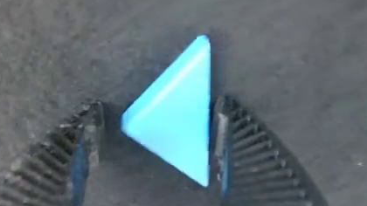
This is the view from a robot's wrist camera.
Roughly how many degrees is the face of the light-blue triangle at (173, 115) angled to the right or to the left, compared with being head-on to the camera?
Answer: 4° to the right
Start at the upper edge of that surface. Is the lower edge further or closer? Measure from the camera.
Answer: further
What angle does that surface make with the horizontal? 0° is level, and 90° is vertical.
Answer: 10°
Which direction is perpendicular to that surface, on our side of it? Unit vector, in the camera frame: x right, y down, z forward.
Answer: (0.09, 0.36, -0.93)
